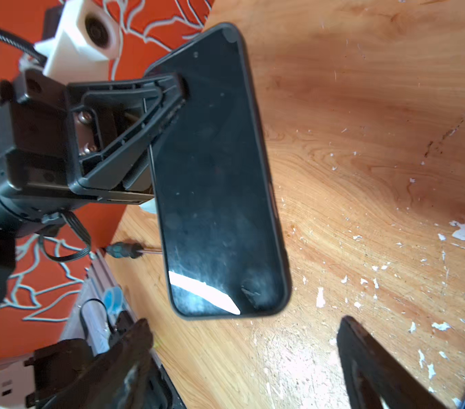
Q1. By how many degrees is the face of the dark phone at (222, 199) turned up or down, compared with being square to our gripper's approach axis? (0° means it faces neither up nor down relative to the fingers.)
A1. 29° up

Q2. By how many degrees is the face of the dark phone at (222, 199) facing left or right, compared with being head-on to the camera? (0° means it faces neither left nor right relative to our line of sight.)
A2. 32° left

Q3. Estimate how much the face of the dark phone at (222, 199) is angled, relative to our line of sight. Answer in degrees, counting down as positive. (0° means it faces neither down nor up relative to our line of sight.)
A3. -3

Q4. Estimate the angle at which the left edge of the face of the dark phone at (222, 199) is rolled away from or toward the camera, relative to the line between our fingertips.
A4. 26° away from the camera

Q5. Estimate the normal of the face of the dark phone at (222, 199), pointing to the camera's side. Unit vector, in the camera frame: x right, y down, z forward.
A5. x=-0.49, y=-0.03, z=-0.87

